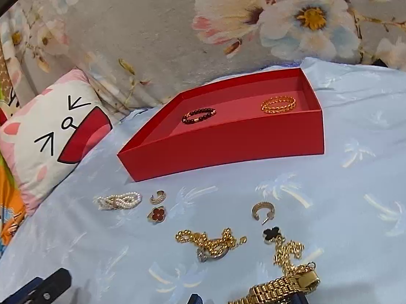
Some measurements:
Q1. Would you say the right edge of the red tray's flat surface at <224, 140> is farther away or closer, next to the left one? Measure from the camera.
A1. closer

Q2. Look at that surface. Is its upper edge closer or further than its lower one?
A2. closer

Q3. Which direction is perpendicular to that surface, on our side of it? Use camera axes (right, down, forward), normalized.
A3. (-0.25, 0.54, -0.81)

